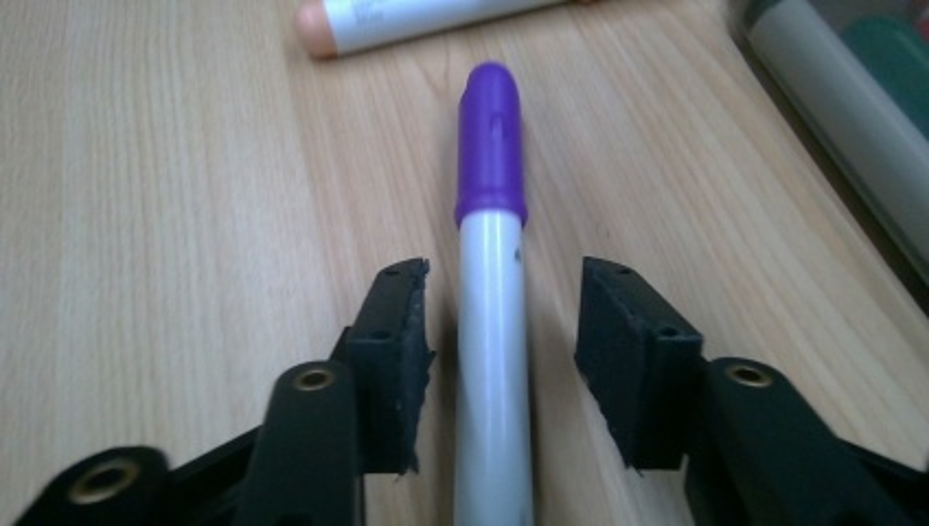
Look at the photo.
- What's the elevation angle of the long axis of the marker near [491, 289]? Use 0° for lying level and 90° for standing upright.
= 3 deg
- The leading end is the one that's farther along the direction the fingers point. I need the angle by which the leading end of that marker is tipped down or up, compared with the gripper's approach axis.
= up by 52 deg
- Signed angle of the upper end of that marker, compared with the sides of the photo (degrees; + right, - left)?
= 0
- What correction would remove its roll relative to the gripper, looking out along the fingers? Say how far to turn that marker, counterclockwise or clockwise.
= turn it counterclockwise by 1 deg
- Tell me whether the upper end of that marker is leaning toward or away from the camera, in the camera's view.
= away
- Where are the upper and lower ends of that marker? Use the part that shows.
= [491, 64] and [490, 525]
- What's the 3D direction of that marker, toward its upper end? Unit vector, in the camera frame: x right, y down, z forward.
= [0.02, -0.94, 0.35]
